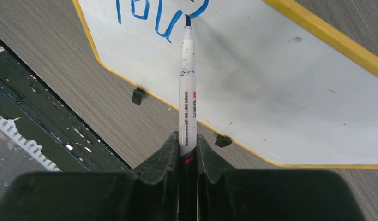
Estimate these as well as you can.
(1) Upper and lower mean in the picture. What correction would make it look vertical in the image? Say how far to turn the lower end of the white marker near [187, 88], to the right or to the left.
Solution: 0 degrees
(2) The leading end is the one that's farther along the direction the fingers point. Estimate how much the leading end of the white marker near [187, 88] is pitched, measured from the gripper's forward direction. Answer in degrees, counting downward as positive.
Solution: -38
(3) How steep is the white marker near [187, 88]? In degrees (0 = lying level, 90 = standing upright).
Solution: 22 degrees
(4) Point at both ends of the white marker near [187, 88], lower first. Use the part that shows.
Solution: [187, 155] and [187, 16]
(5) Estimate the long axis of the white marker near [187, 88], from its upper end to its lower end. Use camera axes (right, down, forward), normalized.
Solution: [0.00, 1.00, -0.05]
